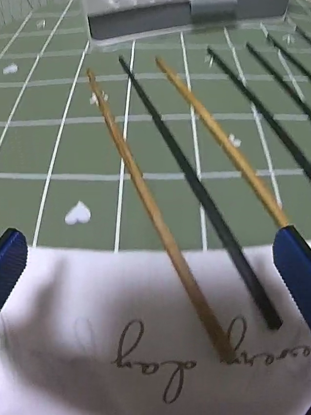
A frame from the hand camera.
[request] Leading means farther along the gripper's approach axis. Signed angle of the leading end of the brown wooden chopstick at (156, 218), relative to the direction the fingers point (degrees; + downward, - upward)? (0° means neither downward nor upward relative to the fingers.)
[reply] -35
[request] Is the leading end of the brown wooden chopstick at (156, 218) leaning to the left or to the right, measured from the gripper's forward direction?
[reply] To the left
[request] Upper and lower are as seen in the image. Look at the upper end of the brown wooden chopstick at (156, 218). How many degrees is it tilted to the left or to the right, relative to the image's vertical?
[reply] 26 degrees to the left
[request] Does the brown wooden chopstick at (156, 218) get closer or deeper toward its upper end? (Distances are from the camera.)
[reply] Deeper
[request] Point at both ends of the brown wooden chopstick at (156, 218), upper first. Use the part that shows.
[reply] (86, 70) and (231, 362)
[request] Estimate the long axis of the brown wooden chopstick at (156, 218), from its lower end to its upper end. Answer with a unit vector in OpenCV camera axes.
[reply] (-0.40, -0.81, 0.43)
